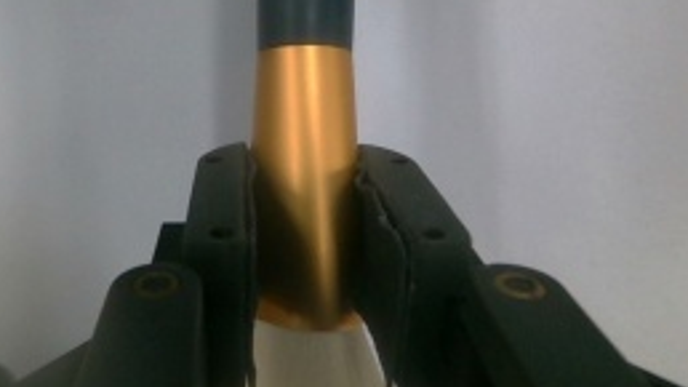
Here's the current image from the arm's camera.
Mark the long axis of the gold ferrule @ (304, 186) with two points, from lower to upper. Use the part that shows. (305, 329) and (302, 46)
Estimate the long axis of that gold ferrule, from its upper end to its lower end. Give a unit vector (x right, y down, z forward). x=0.01, y=1.00, z=0.03
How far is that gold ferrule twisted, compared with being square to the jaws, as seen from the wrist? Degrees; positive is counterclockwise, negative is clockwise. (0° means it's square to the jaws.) 1
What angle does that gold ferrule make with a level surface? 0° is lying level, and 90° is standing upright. 3°
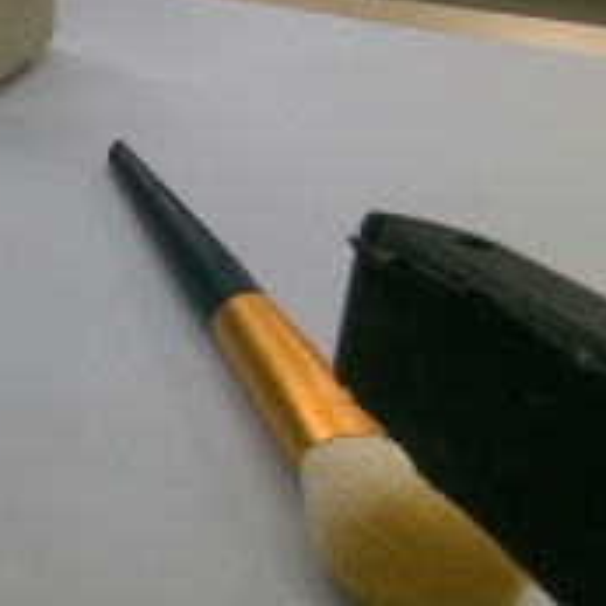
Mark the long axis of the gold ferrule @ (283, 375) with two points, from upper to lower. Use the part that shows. (227, 304) and (344, 454)
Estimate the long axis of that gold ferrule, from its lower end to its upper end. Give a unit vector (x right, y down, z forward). x=-0.49, y=-0.61, z=0.62
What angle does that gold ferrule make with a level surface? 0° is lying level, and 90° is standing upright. 3°
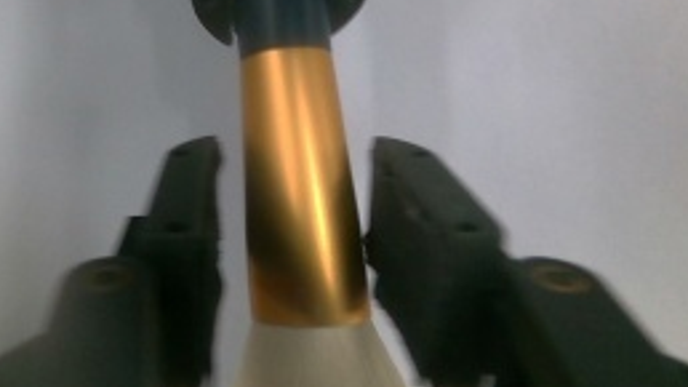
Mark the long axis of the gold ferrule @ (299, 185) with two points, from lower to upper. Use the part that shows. (317, 327) and (282, 48)
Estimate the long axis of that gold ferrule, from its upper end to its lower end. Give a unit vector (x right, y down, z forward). x=0.13, y=0.99, z=-0.11
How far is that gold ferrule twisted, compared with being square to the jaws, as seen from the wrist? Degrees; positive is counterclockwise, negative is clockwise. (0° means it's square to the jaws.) 7
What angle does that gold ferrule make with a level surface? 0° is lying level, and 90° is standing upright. 6°
